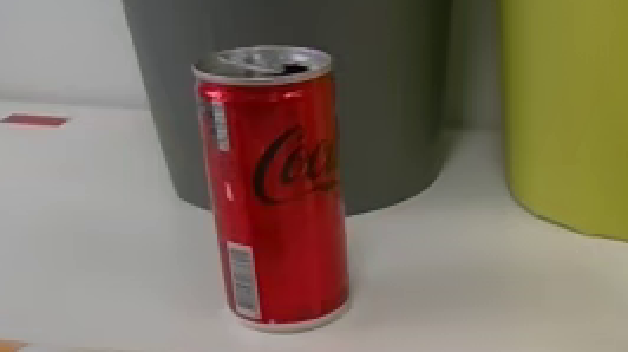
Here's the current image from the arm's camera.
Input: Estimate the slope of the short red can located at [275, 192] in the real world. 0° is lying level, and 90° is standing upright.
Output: 89°
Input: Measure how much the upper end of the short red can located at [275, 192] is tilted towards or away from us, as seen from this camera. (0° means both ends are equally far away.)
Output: towards us by 21°
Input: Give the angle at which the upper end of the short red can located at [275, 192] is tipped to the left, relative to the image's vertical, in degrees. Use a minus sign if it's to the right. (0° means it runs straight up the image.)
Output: 7
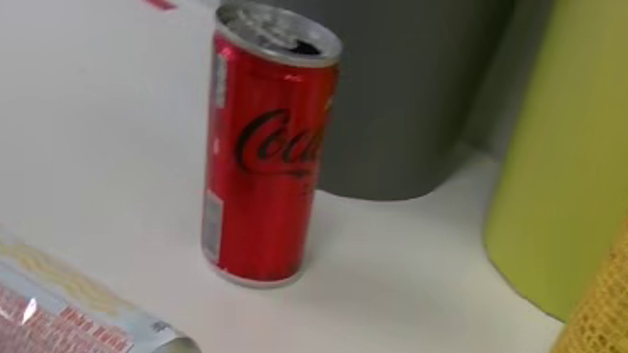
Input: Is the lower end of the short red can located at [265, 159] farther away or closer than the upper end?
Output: farther away
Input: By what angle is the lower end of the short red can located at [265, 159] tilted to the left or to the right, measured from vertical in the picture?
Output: to the left by 5°
